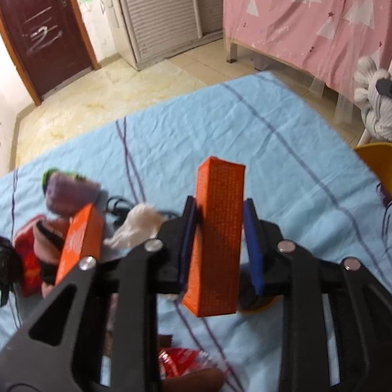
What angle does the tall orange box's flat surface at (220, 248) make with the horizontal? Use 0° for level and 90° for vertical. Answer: 30°
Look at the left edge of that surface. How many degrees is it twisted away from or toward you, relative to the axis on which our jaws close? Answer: 16° toward me
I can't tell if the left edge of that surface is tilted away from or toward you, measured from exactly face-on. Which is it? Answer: Toward me
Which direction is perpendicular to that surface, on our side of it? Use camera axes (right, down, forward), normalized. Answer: x=0.19, y=-0.12, z=-0.97
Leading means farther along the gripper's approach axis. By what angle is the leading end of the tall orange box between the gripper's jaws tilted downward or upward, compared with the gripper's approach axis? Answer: 55° upward
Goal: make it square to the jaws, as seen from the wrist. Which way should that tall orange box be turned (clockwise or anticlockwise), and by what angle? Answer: Turn it 3° anticlockwise
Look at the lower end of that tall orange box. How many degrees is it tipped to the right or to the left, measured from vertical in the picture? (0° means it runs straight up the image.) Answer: 3° to the left
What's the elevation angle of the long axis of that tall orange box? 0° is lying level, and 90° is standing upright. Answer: 21°
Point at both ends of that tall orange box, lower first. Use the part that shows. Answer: (213, 317) and (221, 157)
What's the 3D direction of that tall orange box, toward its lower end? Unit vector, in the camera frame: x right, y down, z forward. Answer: x=-0.08, y=0.99, z=-0.14
